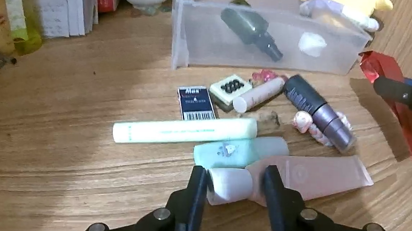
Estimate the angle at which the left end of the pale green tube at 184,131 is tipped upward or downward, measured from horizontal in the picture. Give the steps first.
Ends: left 112,133; right 257,129
Result: Downward by 2°.

